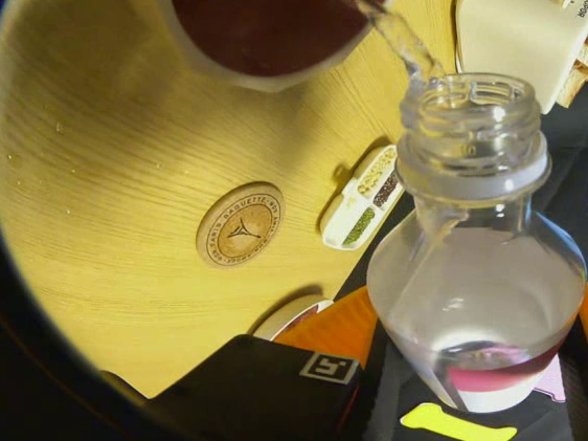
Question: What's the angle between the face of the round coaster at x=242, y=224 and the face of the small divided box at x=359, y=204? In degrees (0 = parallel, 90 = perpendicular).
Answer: 9°

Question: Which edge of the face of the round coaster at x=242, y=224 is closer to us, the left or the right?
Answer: the left edge

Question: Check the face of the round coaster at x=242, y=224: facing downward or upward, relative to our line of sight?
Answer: downward

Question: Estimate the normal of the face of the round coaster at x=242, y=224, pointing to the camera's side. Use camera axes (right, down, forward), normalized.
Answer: (0.73, 0.50, -0.47)

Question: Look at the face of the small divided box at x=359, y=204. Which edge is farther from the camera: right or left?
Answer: the right edge

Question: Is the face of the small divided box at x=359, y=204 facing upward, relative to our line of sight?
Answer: no

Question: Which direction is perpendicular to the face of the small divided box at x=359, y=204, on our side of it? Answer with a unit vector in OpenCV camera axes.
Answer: (0.65, 0.47, -0.60)

